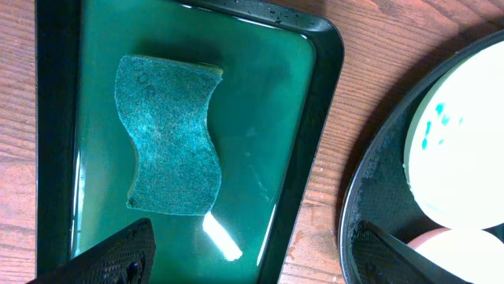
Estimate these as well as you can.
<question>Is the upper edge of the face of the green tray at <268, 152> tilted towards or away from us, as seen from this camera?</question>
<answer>towards us</answer>
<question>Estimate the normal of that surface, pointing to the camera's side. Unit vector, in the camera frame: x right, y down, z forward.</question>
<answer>[0.16, 0.28, -0.95]</answer>
